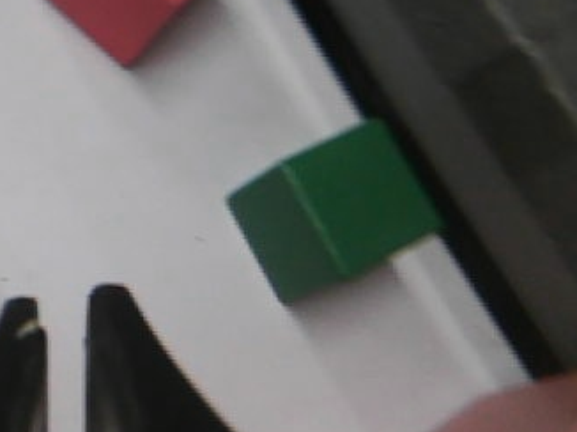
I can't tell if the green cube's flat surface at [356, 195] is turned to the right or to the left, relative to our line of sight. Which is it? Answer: right
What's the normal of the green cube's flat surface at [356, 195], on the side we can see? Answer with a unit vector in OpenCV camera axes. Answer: x=0.42, y=-0.20, z=-0.88
